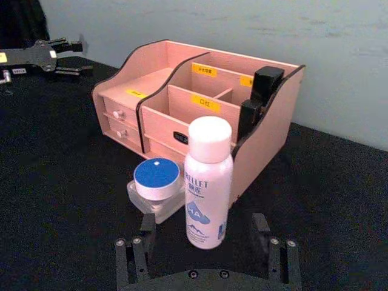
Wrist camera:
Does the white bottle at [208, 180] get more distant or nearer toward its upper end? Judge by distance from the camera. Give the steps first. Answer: Ends: upper [212, 116]; lower [203, 248]
Axis, lower to upper (right, down, forward): x=0.02, y=-0.85, z=-0.53
Result: Nearer.
